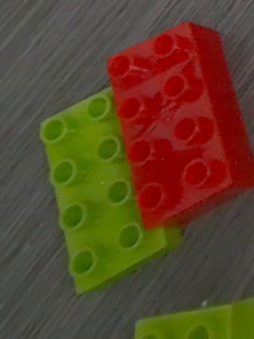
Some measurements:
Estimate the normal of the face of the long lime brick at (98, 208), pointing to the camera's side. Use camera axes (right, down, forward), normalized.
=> x=-0.60, y=-0.07, z=-0.80
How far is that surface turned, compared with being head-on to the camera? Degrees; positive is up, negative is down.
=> 3
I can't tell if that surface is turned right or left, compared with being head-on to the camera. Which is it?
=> left
